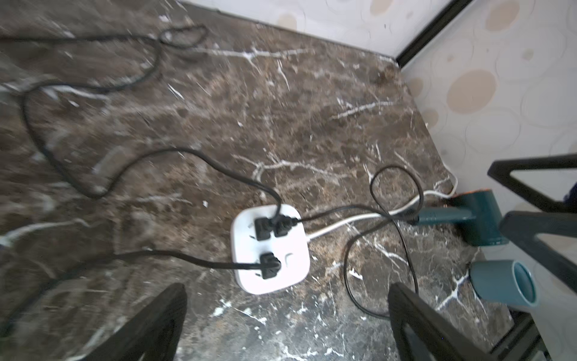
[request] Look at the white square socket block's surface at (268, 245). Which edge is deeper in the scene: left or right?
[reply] The right edge
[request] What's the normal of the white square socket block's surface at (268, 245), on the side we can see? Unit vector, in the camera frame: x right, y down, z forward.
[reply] x=0.41, y=-0.33, z=-0.85
